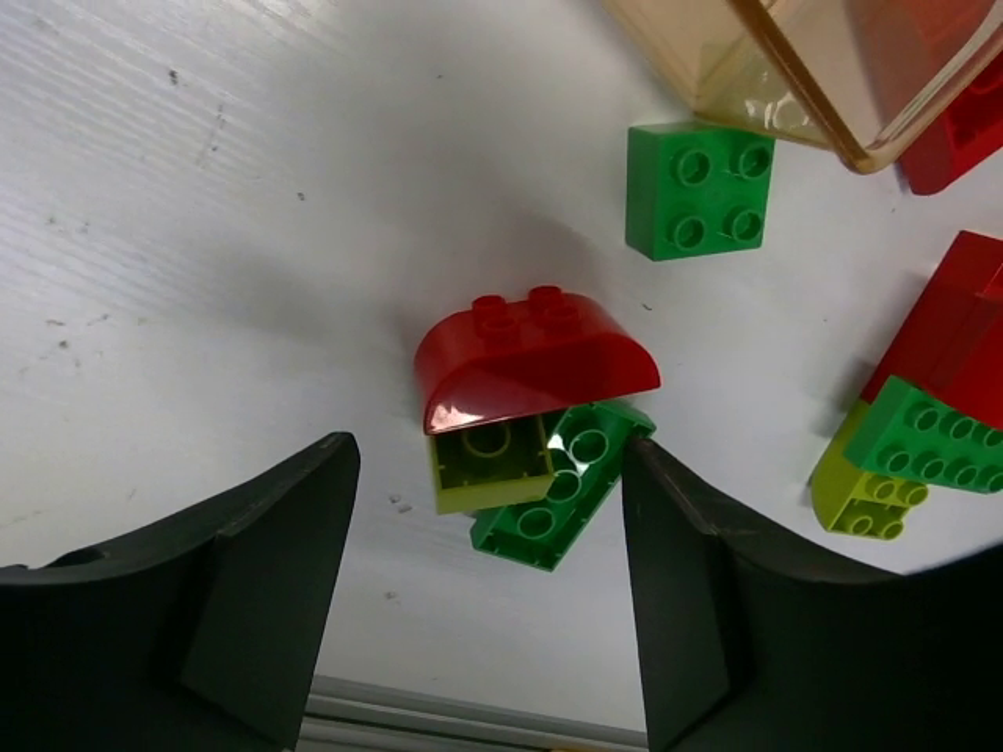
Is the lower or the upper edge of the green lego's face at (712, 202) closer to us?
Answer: Upper
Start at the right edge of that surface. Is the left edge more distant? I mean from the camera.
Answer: No
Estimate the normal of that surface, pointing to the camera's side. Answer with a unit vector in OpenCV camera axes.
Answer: [0.15, 0.44, -0.88]
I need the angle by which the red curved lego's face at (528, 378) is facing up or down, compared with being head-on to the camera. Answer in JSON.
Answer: {"direction": "down", "degrees": 21}
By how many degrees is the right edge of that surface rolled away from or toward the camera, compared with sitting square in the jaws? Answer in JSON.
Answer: {"direction": "away", "degrees": 13}
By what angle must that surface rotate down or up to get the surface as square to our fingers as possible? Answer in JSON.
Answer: {"turn": "down", "degrees": 30}
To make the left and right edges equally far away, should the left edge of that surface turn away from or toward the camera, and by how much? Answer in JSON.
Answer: {"turn": "away", "degrees": 16}
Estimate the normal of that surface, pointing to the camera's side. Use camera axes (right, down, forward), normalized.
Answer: [0.21, 0.34, -0.92]
